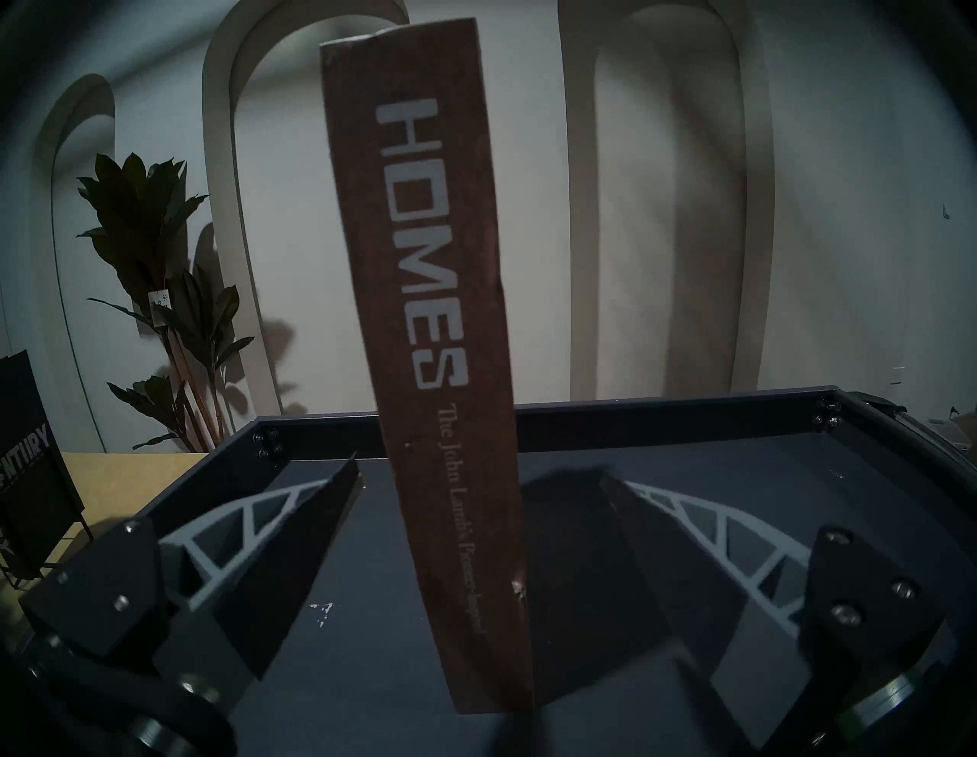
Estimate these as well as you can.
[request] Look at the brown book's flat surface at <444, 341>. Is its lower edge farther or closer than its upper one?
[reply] farther
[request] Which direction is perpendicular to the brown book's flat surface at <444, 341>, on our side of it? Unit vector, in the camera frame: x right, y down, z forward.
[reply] [0.01, 0.34, -0.94]
